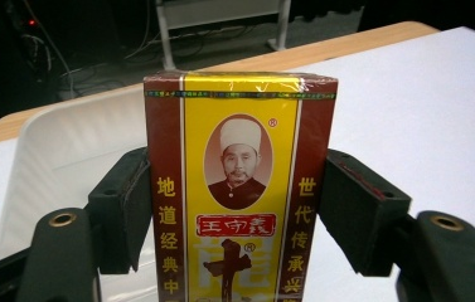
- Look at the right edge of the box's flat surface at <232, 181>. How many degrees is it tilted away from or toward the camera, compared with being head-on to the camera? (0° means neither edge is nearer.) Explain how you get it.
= Normal (right, down, forward): x=0.11, y=0.28, z=-0.95
Result: away by 5 degrees
